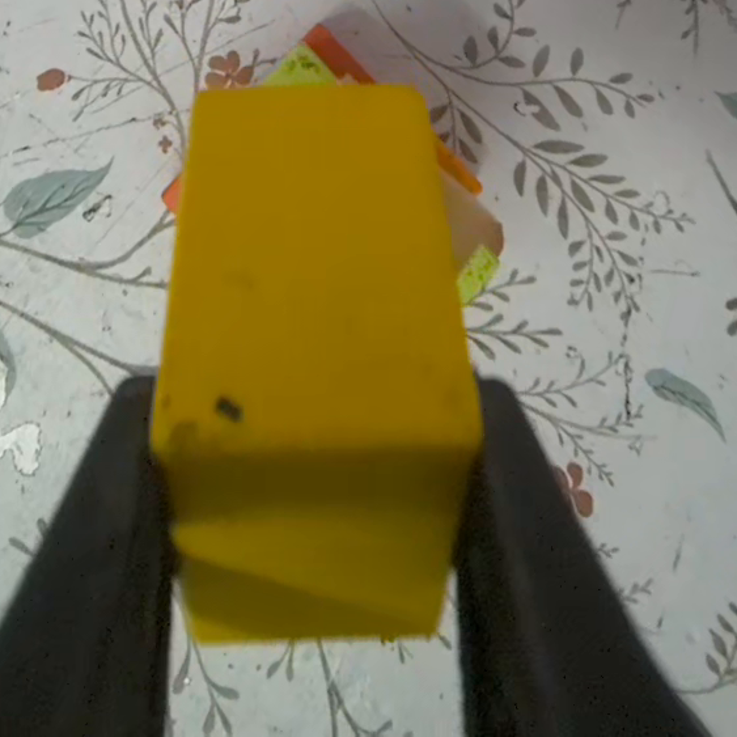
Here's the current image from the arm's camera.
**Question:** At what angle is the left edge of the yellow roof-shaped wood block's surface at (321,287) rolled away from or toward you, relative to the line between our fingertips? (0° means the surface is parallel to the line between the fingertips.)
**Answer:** away by 2 deg

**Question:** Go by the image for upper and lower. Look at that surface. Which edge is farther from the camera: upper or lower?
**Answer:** upper

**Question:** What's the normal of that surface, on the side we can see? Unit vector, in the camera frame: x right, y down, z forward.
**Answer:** [0.02, -0.50, -0.87]

